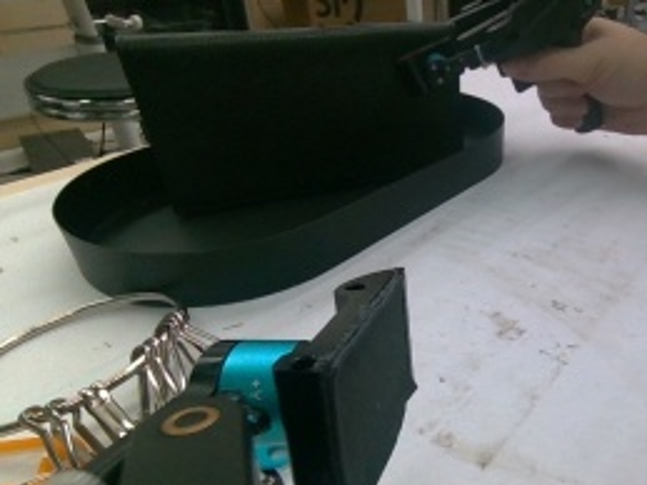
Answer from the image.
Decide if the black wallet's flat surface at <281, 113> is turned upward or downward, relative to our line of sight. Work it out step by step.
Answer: Normal (right, down, forward): (0.20, 0.36, -0.91)
Result: Down.
